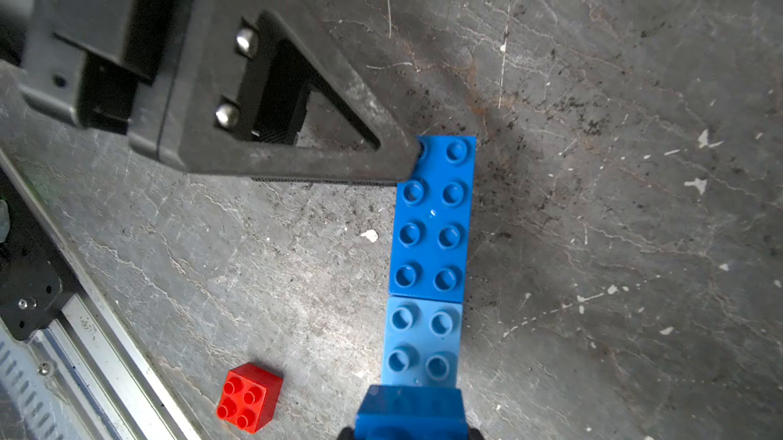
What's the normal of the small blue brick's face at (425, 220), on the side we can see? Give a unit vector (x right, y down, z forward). (-0.16, -0.21, -0.96)
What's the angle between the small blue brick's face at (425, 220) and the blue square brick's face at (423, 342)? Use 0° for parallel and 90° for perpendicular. 2 deg
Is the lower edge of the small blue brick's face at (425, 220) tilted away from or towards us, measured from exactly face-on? towards us
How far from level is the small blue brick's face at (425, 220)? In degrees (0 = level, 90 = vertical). 6 deg
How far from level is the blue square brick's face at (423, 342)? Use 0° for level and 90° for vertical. 4 deg
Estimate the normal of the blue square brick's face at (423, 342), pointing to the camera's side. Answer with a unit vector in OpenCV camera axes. (-0.19, -0.18, -0.97)
